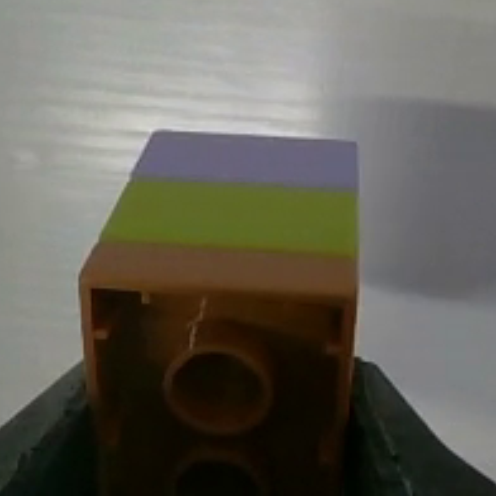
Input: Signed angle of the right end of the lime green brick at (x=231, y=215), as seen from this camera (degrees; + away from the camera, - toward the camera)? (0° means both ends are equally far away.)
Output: -10
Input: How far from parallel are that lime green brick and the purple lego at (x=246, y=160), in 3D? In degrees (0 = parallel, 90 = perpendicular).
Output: 2 degrees
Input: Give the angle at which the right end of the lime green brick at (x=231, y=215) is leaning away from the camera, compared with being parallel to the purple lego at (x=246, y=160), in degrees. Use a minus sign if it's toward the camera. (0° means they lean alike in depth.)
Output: 1
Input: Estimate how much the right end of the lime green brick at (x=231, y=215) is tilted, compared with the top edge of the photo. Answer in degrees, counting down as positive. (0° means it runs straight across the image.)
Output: 3
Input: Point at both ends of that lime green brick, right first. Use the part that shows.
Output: (x=357, y=223) and (x=103, y=208)
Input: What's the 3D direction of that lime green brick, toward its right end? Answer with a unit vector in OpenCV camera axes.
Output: x=0.99, y=0.06, z=-0.15
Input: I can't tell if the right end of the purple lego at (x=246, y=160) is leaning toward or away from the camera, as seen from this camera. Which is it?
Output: Toward
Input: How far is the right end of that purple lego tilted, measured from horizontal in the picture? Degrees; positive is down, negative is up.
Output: 4
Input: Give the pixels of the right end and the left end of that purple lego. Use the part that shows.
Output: (x=359, y=169) and (x=134, y=151)
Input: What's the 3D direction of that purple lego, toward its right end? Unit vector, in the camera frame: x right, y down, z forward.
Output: x=0.98, y=0.09, z=-0.17
